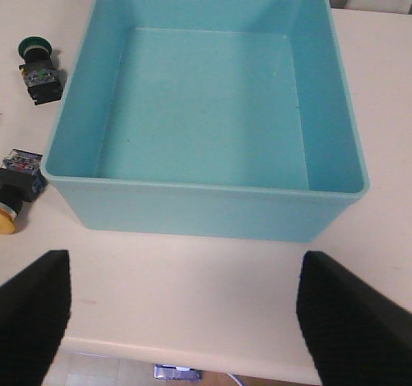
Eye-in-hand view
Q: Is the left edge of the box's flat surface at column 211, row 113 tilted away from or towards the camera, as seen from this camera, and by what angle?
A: towards the camera by 4°
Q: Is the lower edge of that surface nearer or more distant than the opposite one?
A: nearer
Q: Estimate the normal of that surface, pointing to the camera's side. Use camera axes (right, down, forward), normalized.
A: (0.05, -0.51, -0.86)
